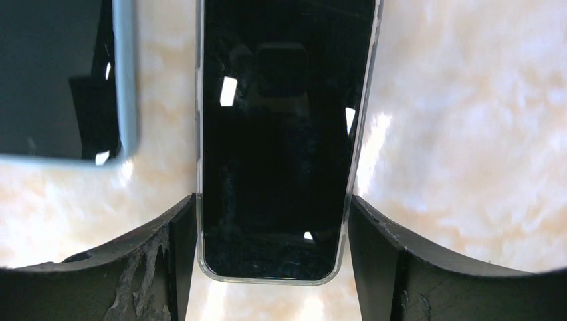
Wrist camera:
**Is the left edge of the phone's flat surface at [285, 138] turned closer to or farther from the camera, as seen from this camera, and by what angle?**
0 degrees

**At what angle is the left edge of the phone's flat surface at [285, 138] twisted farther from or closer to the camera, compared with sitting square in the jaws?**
1 degree farther from the camera

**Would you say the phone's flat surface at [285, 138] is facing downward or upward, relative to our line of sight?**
downward

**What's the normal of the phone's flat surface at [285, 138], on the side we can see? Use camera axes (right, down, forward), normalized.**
x=0.00, y=0.26, z=-0.97

